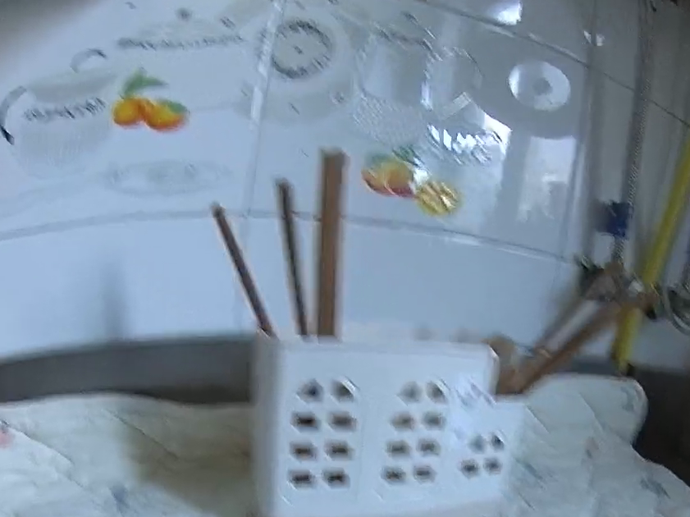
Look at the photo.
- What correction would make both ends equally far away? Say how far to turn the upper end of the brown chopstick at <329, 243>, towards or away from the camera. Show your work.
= Ends: upper <333, 150>; lower <327, 336>
Axis, lower to upper (right, down, forward): (0.03, -0.98, -0.21)
Result: turn it away from the camera by 11°
